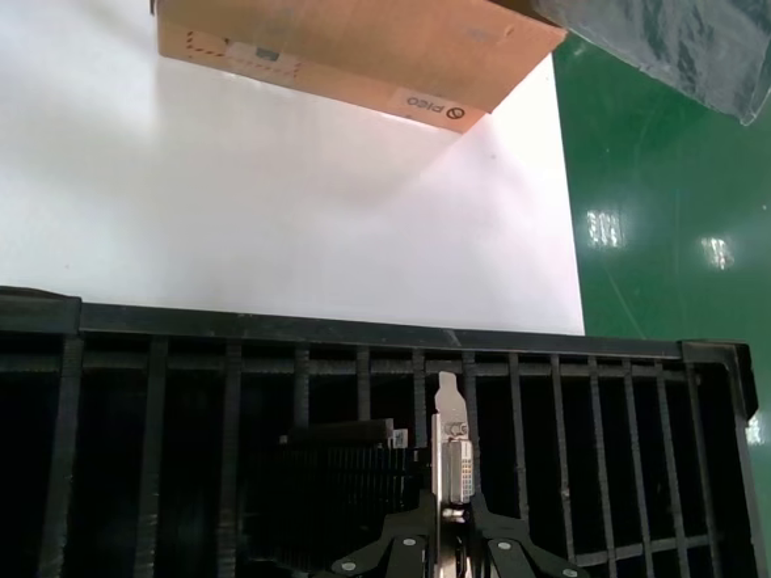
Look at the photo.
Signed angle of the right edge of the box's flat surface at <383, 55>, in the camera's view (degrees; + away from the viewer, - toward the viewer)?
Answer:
-2
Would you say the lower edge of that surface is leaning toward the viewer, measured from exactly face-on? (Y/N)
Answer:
N
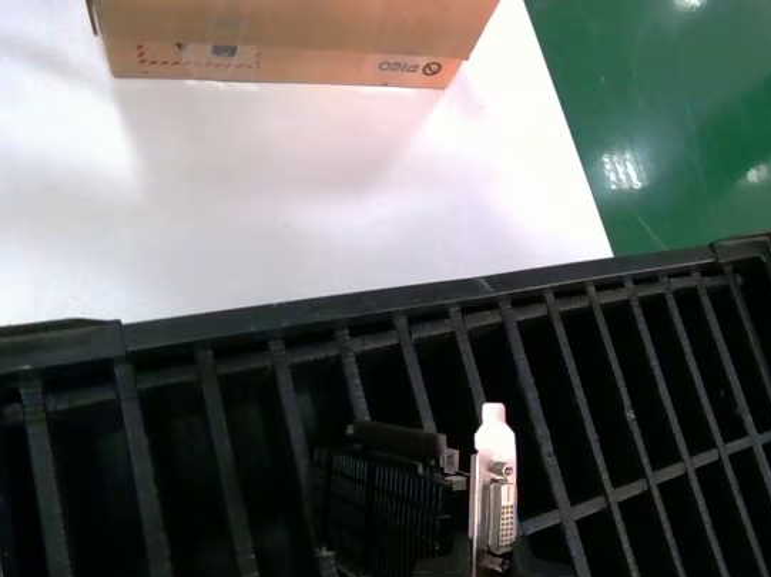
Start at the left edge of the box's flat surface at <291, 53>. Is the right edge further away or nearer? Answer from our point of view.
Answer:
further away
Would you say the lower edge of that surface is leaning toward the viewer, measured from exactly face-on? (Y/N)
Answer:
N
